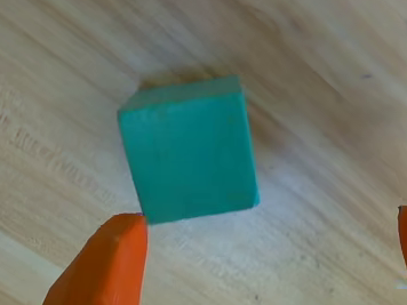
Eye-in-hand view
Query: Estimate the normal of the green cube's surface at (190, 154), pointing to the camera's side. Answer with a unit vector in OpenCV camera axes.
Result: x=-0.02, y=0.27, z=-0.96
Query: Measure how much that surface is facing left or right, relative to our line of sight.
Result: left by 3 degrees
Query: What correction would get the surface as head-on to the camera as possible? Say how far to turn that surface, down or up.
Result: turn it up by 16 degrees
